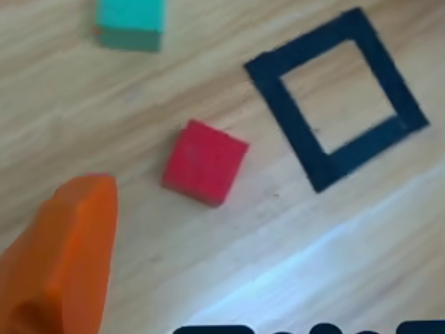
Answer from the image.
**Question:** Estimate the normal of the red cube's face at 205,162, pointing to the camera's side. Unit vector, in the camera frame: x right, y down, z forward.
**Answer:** (0.09, -0.11, -0.99)

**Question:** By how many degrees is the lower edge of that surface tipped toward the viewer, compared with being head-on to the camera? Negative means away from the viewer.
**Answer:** 7

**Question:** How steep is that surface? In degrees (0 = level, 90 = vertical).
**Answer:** 3°.

